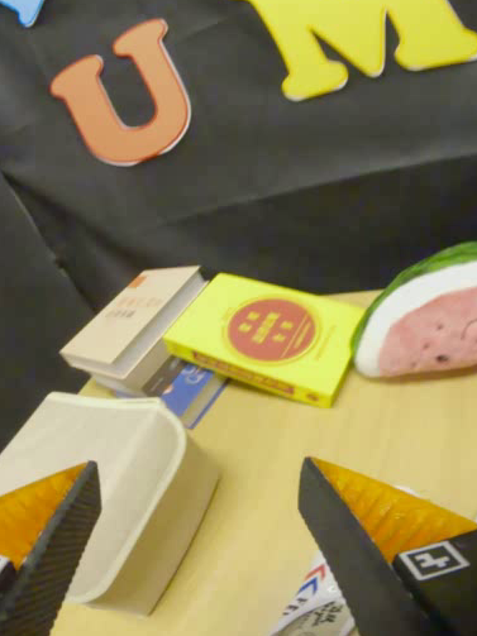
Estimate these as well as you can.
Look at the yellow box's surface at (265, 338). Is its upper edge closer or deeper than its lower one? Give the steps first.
Normal (right, down, forward): (-0.16, -0.64, -0.76)
Result: deeper
